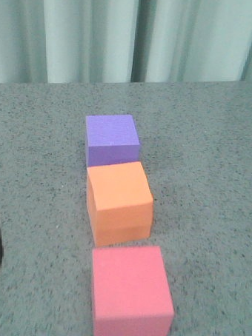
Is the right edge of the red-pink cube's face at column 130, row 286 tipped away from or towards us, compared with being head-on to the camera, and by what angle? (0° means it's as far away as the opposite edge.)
5° away from us
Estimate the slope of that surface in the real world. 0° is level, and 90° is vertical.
1°
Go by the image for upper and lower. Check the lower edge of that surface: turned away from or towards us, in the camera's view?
towards us
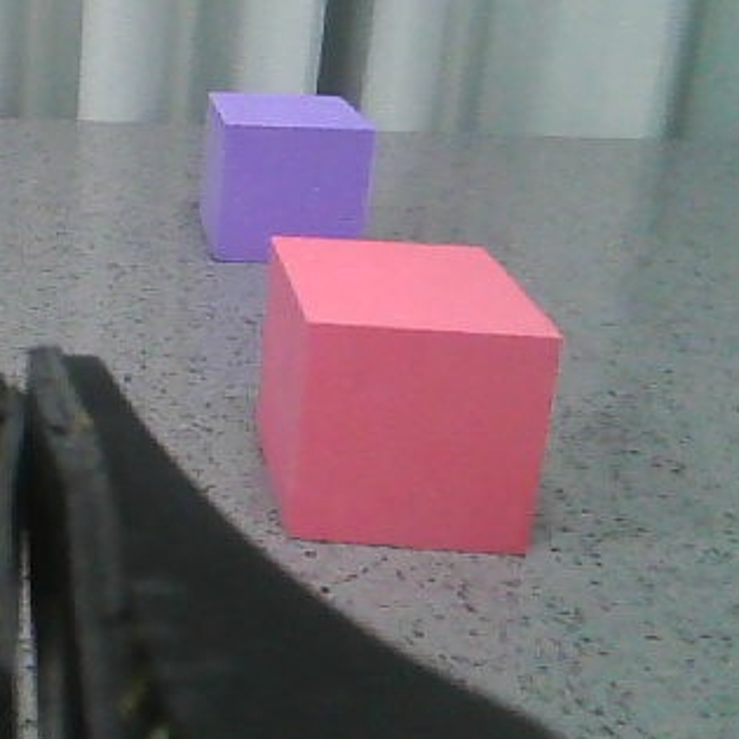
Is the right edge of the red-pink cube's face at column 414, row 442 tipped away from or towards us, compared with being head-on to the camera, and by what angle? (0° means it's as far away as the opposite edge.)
13° away from us
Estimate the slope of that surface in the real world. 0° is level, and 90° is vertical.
89°
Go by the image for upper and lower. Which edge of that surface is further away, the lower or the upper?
the lower edge
